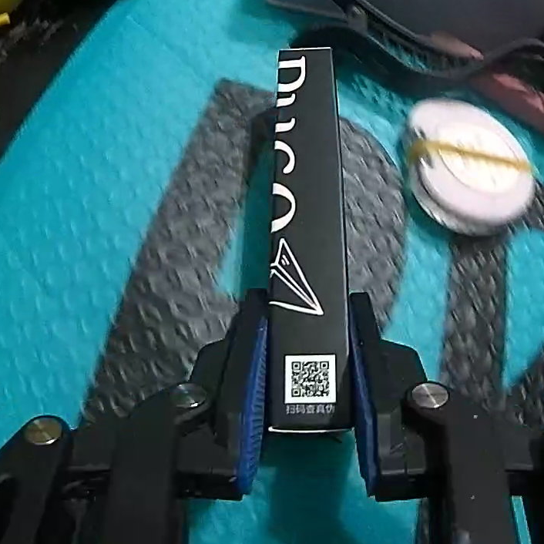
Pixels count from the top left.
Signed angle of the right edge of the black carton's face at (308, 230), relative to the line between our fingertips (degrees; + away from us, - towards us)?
-3
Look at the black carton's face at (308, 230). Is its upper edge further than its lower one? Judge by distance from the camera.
Yes.
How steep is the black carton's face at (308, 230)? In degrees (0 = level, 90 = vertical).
13°.
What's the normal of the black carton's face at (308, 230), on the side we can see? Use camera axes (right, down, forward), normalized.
x=-0.09, y=-0.38, z=-0.92
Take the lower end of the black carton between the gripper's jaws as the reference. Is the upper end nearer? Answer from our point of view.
No.
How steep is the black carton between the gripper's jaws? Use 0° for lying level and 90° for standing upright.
1°.
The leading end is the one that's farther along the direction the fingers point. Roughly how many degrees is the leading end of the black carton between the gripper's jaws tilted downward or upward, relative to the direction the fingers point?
41° up.
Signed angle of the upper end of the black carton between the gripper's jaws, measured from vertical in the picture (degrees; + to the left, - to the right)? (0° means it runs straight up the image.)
1
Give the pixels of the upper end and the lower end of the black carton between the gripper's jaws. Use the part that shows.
(304, 49) and (311, 431)
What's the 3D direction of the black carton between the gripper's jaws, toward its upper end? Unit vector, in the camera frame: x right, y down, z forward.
x=0.02, y=-0.92, z=0.38
